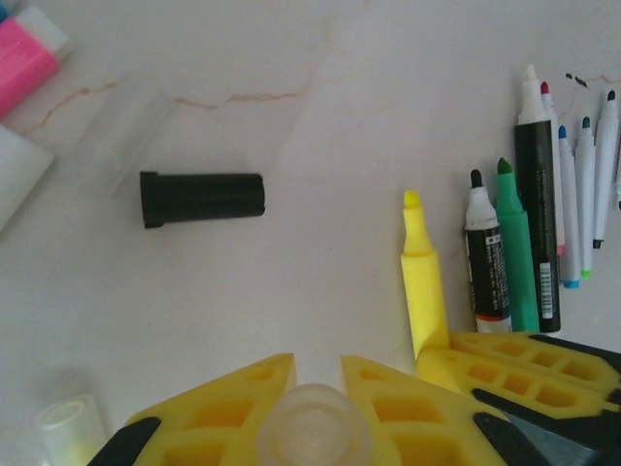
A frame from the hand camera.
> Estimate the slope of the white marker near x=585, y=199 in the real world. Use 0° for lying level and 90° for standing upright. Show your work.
Ends: upper x=584, y=117; lower x=587, y=279
Axis, lower to upper (right, down, forward): [-0.07, -0.99, -0.08]
Up: [0.41, 0.10, -0.91]
Result: 3 degrees.
